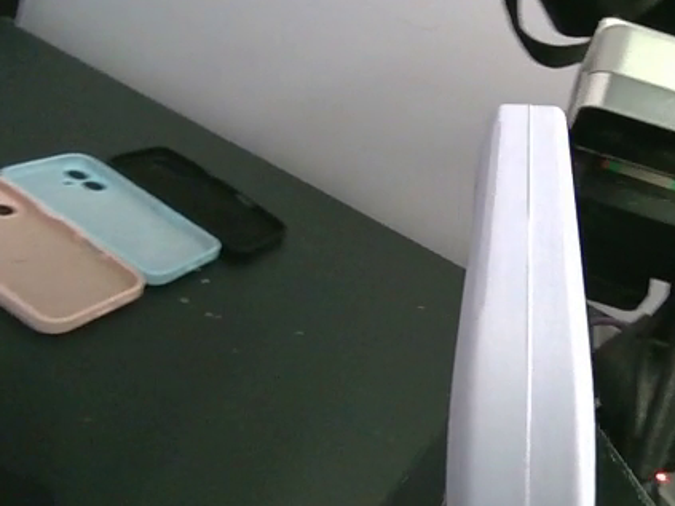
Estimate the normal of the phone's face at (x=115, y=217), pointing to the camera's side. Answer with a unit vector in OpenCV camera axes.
x=0.34, y=-0.79, z=-0.52
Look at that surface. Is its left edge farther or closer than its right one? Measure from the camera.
Closer.
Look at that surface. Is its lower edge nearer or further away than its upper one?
Nearer.
